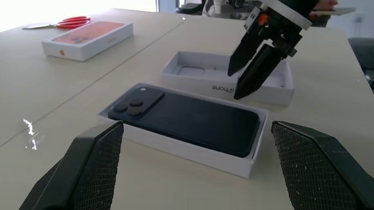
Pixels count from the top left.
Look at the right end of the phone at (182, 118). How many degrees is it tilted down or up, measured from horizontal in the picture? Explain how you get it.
Ends: right (255, 141); left (110, 95)
Result: Down by 17 deg
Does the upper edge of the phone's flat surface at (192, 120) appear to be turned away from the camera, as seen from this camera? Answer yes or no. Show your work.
Normal (right, down, forward): [0.02, -0.84, -0.54]
Result: Yes
